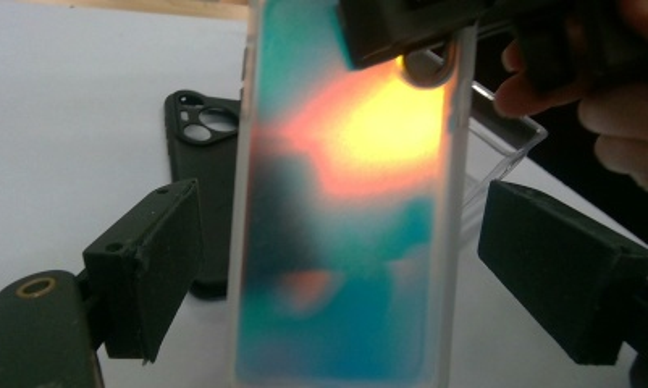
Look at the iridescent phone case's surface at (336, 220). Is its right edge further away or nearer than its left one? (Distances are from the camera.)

Further away.

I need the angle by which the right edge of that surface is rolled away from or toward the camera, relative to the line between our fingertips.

7° away.

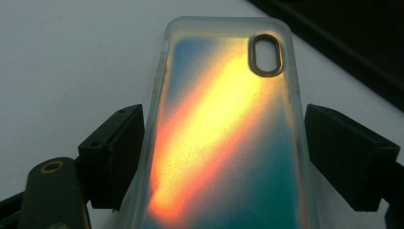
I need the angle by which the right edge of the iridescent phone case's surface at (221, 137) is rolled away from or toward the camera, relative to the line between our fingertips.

4° toward.

